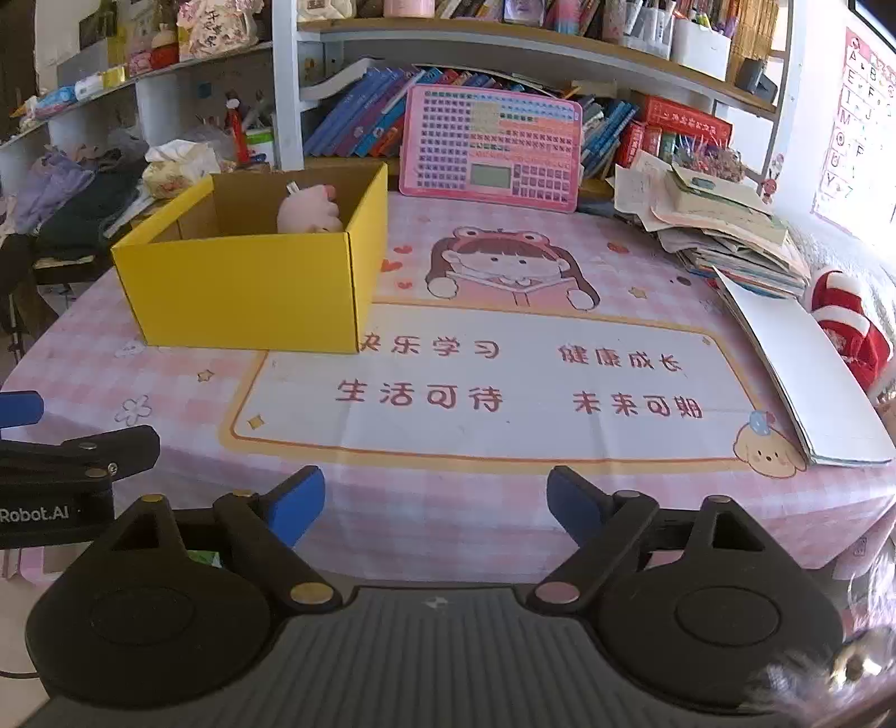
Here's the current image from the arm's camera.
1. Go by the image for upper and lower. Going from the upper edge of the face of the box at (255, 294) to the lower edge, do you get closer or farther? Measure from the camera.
Farther
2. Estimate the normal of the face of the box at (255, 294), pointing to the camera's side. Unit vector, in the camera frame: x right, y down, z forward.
[0.00, 0.67, -0.74]
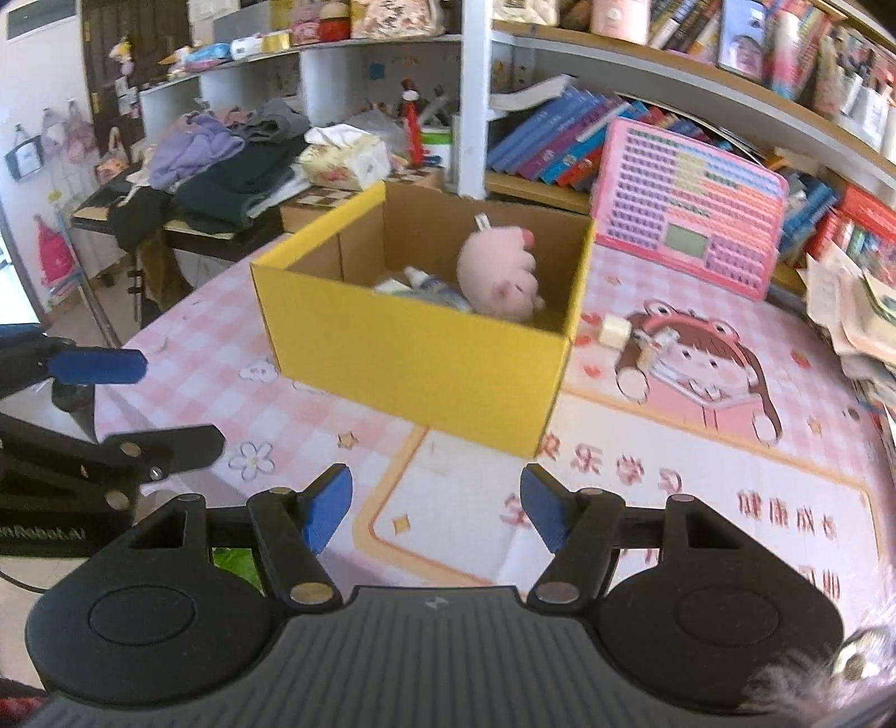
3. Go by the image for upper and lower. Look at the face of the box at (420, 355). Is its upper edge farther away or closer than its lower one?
Closer
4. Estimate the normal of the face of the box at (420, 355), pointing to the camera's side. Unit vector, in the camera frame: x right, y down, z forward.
[-0.36, 0.62, -0.69]
